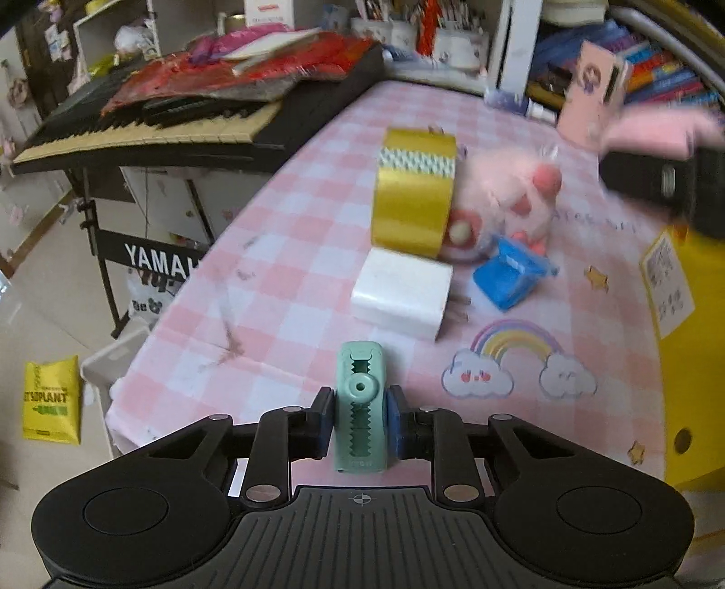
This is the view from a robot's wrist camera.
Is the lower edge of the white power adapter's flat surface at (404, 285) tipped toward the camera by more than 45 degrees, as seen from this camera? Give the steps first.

Normal (right, down, forward): x=-0.02, y=-0.55, z=-0.83
Result: No

